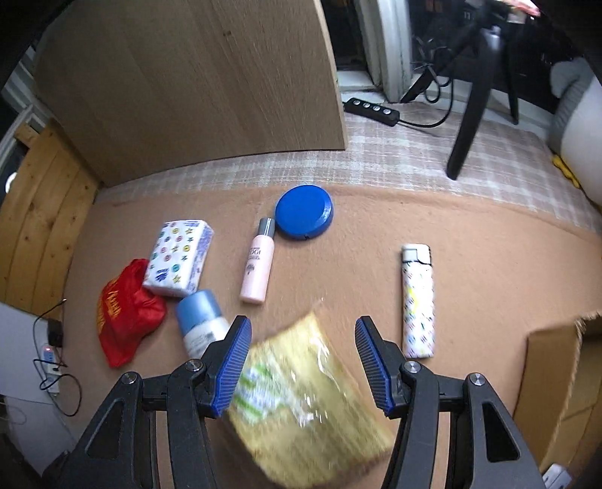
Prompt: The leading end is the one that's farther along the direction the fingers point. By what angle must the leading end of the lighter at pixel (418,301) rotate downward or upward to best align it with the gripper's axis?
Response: Turn it down by 57 degrees.

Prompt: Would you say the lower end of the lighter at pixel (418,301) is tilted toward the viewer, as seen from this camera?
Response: Yes.

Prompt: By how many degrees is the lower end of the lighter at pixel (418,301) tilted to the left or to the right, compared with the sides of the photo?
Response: 0 degrees.

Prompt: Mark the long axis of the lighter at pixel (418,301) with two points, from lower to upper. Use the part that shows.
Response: (416,358) and (416,243)

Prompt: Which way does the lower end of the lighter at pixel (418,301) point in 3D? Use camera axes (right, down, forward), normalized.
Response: x=-0.10, y=0.92, z=-0.38

